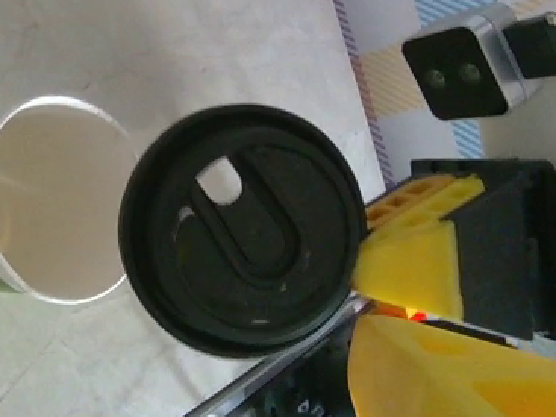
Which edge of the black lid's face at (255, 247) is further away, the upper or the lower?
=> the lower edge
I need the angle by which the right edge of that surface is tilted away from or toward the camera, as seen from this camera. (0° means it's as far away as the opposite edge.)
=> away from the camera by 20°
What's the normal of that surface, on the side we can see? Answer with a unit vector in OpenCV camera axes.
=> (0.37, 0.09, -0.93)
